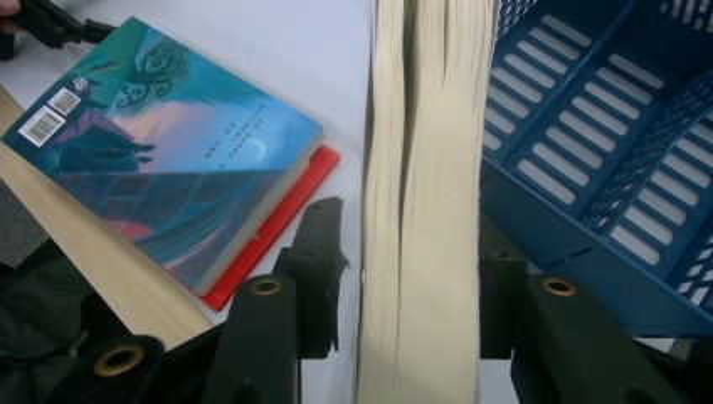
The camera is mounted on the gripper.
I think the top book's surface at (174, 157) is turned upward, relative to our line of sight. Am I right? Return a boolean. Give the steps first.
Normal (right, down, forward): x=-0.05, y=-0.31, z=-0.95
Result: True
